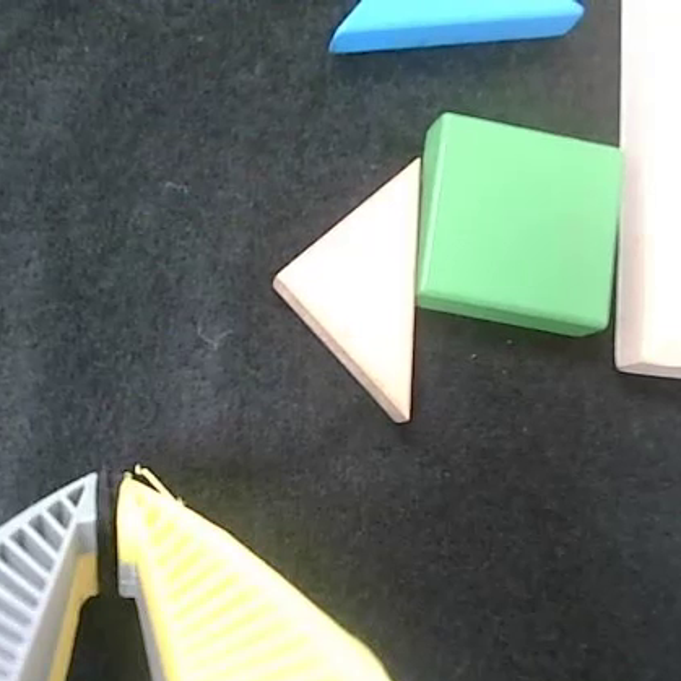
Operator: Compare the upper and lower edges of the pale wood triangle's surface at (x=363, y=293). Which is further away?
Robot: Upper
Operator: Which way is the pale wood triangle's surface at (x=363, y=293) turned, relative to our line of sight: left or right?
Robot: Right
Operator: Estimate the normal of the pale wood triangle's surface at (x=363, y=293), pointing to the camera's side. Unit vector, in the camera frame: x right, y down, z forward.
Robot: (0.27, -0.13, -0.95)
